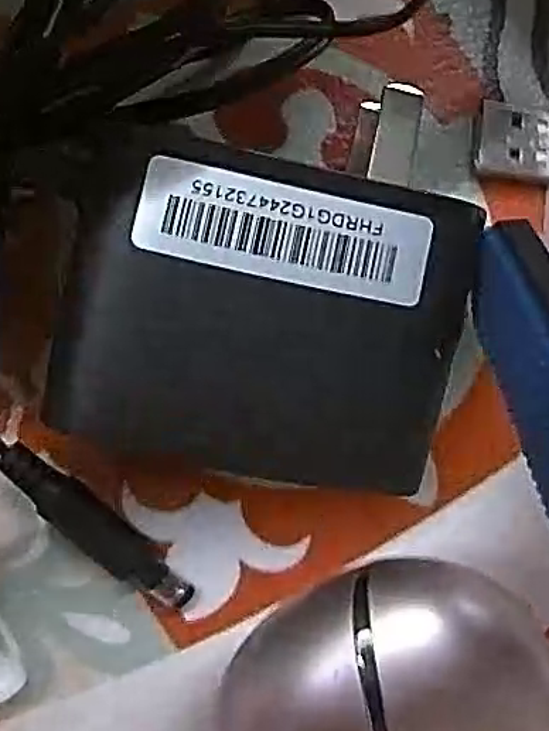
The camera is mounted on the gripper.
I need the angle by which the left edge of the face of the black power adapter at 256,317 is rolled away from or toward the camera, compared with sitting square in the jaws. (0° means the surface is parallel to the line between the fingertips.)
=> 8 deg toward the camera
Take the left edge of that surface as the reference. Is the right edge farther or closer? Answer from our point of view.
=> farther
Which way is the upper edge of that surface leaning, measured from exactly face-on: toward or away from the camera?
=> toward the camera
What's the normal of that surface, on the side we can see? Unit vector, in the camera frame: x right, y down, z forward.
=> (0.19, 0.21, -0.96)
